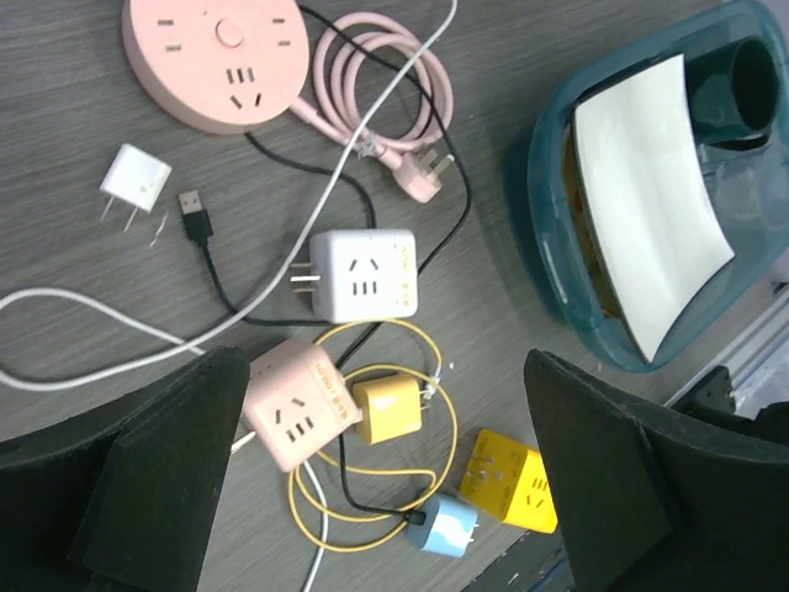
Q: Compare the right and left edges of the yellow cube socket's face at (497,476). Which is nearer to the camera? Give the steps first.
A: Normal (right, down, forward): [-0.79, -0.38, -0.48]
Result: The right edge.
